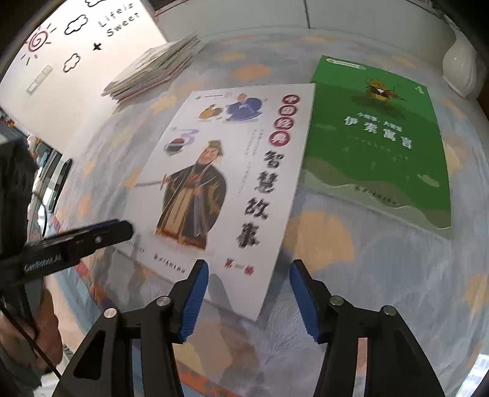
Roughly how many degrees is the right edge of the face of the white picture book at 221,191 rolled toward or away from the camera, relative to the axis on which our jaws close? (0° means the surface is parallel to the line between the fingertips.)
Toward by 16°
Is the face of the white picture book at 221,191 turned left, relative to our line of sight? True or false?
True
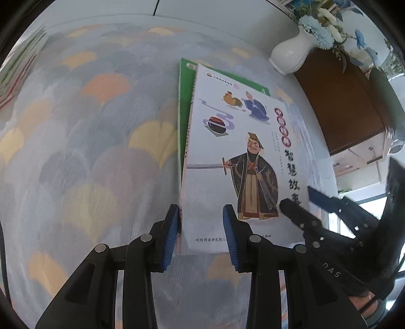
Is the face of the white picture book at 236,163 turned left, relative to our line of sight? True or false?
False
